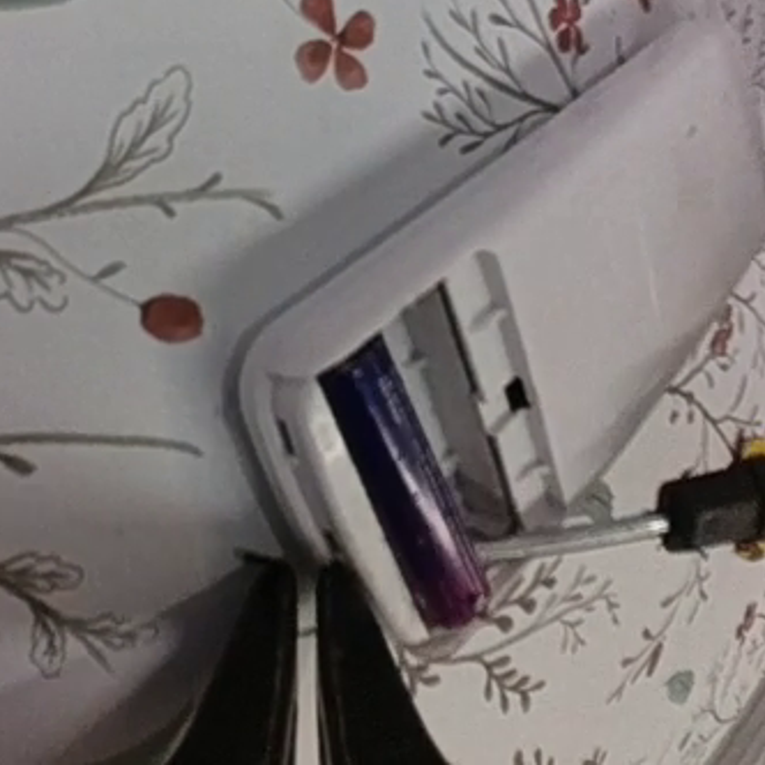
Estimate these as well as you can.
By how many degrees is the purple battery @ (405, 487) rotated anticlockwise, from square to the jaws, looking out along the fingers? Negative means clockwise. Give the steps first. Ends: upper (349, 348); lower (462, 626)
Axis, lower to upper (right, down, forward): x=-0.34, y=-0.85, z=-0.41
Fingers: x=-0.08, y=-0.62, z=0.78
Result: 22
